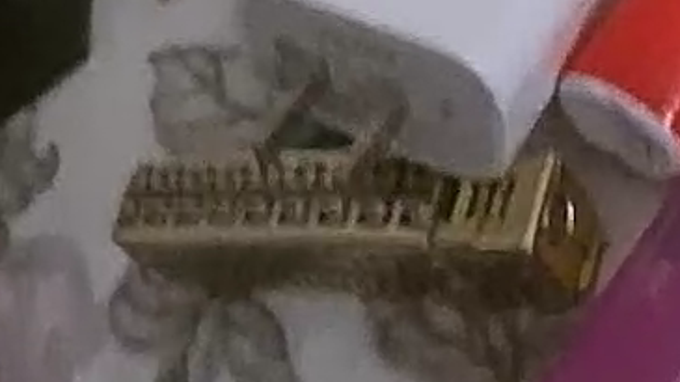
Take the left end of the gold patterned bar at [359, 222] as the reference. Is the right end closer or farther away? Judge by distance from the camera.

Closer

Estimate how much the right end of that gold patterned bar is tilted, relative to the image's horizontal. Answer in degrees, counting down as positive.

1

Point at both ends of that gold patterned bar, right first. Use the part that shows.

[606, 228] and [114, 223]

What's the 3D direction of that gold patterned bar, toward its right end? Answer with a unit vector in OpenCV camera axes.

[0.79, 0.01, -0.61]

